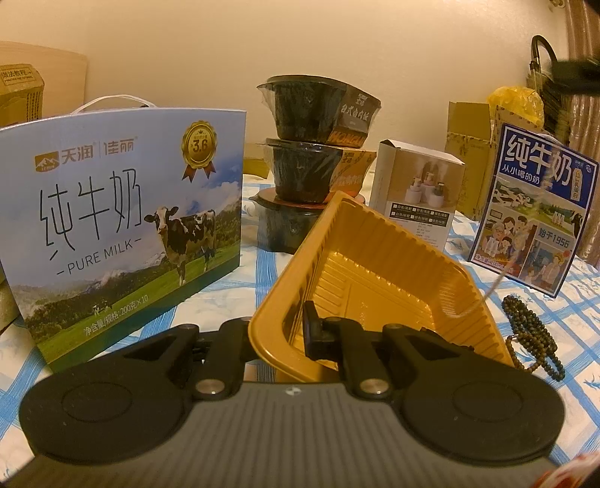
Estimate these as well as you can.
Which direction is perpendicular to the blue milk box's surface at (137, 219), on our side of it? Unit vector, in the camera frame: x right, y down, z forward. (0.88, 0.28, -0.38)
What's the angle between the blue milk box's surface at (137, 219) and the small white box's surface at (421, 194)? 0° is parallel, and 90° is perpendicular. 67°
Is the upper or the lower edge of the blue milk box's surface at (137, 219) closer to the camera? upper
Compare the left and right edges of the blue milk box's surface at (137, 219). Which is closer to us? left
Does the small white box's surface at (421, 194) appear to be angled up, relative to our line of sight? no
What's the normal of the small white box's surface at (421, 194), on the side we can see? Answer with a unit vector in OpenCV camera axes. (-0.09, 0.40, -0.91)
